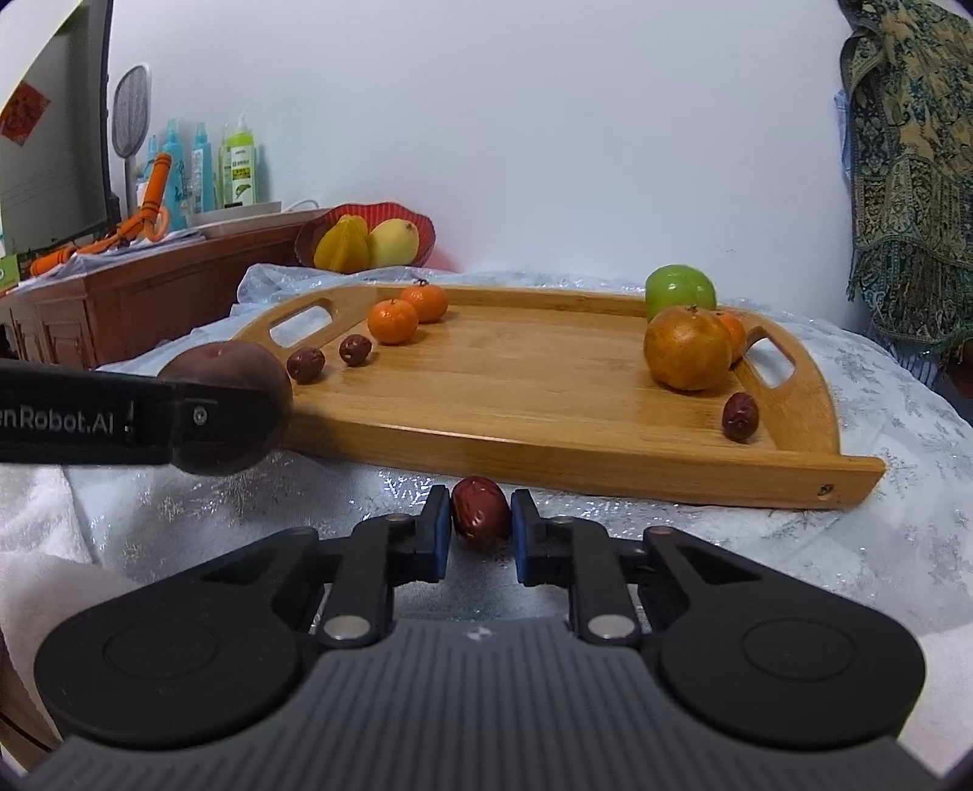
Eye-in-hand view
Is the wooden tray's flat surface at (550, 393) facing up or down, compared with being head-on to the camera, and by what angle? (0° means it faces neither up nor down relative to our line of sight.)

Up by 65 deg.

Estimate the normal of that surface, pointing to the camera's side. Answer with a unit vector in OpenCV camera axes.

[-0.02, -0.90, -0.43]

